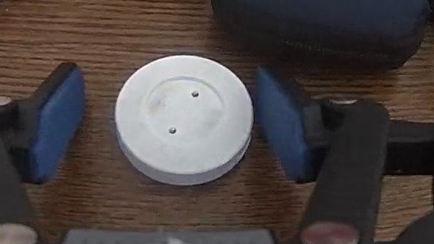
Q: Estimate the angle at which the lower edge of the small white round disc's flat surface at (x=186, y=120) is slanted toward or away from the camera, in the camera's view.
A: toward by 27 degrees
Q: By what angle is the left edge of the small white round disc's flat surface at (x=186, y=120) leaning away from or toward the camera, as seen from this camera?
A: toward by 2 degrees
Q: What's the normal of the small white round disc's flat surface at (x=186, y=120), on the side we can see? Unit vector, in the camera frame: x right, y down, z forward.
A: (0.07, -0.45, -0.89)
